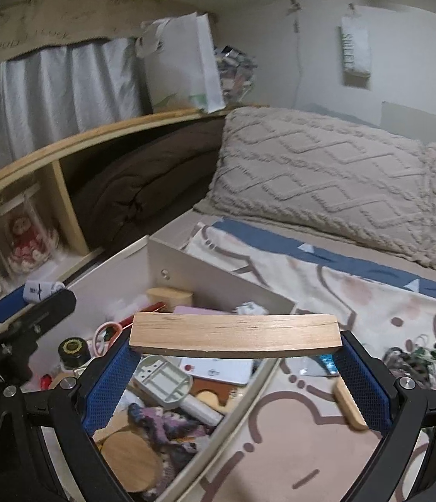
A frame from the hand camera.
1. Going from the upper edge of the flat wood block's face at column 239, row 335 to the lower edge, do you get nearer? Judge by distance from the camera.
Yes
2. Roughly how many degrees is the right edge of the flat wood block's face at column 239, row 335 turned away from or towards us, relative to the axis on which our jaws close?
Away from us by 1 degree
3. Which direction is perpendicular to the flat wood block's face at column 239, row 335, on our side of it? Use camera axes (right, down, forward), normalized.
x=-0.04, y=-0.66, z=-0.75
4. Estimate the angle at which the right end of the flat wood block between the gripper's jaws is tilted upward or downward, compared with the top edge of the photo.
Downward by 1 degree
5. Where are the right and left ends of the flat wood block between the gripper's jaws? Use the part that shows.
column 341, row 334 and column 129, row 331
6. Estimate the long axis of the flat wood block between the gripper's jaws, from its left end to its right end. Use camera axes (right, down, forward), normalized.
x=1.00, y=0.02, z=-0.06
